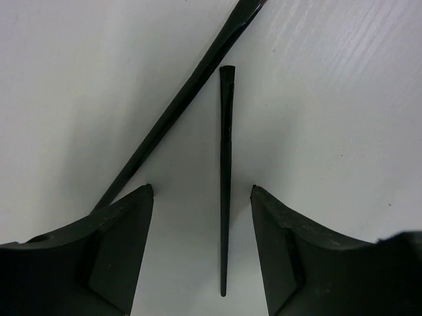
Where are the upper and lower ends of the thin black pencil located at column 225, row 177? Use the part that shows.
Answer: column 226, row 66 and column 223, row 296
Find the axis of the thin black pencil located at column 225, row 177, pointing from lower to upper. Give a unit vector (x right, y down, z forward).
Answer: x=-0.01, y=-0.89, z=-0.46
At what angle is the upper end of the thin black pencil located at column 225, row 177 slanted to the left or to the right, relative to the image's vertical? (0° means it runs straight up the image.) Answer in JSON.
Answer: {"direction": "right", "degrees": 1}
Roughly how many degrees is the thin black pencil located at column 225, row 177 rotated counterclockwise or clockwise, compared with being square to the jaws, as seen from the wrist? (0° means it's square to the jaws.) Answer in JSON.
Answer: {"direction": "none", "degrees": 0}
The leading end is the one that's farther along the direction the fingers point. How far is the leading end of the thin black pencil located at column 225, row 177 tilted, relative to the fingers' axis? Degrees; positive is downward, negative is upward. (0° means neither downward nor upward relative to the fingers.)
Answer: -67
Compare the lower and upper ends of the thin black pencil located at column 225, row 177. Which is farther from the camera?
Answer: The lower end
